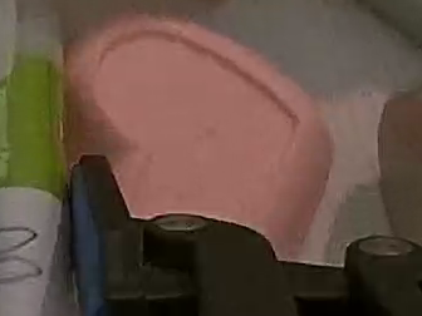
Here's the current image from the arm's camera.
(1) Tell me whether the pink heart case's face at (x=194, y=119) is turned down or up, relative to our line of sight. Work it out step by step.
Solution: Normal (right, down, forward): (0.19, -0.36, -0.91)
Result: Up
